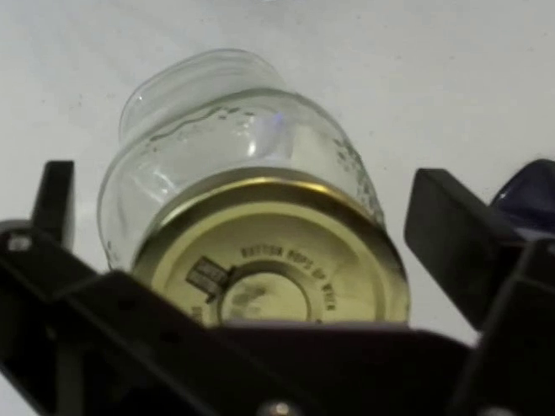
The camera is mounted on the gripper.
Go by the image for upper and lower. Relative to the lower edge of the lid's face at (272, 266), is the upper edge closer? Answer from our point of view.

yes

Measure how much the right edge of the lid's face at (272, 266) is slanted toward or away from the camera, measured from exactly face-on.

8° away

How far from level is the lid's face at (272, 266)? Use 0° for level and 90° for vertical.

2°

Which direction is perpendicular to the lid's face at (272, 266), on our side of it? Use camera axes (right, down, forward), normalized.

[0.13, 0.39, -0.91]

